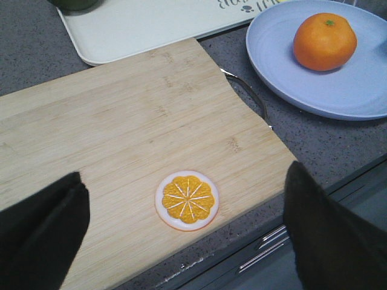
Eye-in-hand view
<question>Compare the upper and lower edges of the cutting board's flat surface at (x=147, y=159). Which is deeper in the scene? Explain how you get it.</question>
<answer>Normal (right, down, forward): (0.04, -0.55, -0.84)
Result: Upper.</answer>
